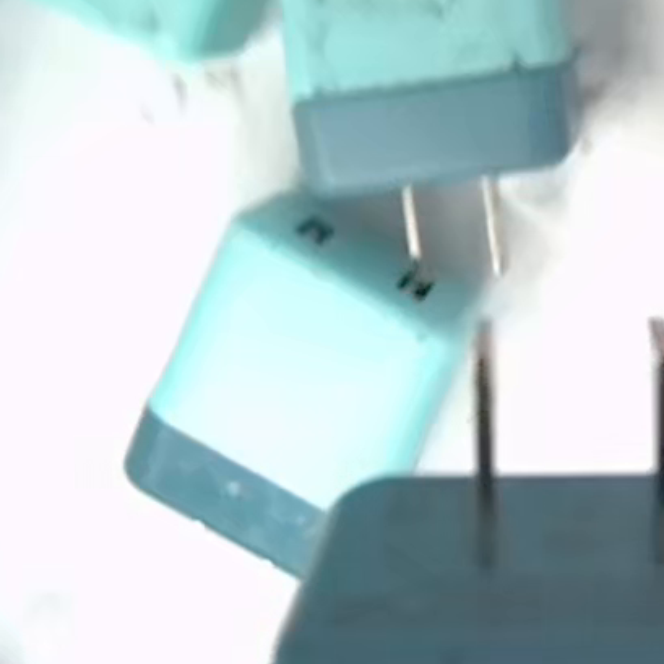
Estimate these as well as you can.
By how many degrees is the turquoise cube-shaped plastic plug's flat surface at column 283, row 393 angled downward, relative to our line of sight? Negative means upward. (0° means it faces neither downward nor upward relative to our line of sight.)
21
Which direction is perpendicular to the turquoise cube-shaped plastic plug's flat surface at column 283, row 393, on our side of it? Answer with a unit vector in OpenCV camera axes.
[-0.22, 0.30, -0.93]
